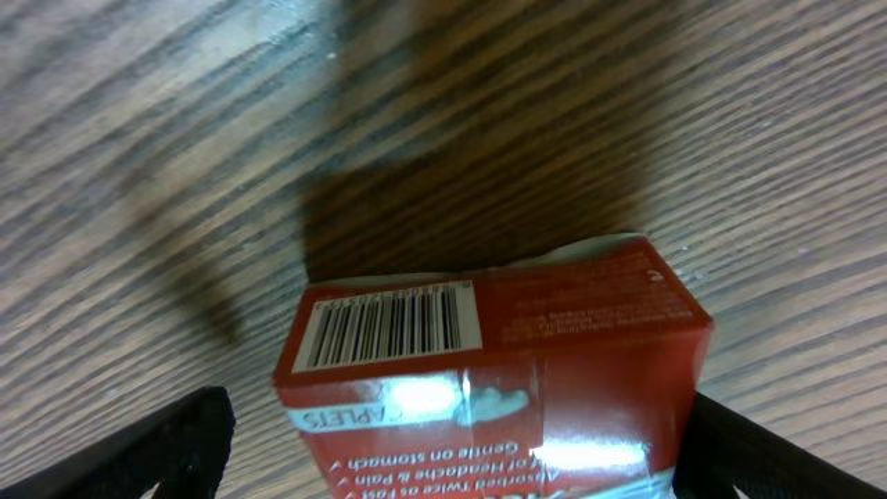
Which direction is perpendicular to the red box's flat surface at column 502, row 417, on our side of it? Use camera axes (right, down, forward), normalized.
(0.04, 0.47, -0.88)

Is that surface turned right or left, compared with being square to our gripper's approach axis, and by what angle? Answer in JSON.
{"direction": "right", "degrees": 3}

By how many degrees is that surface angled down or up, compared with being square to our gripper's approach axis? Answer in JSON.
{"direction": "down", "degrees": 3}

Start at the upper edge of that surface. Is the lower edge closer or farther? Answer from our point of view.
Farther

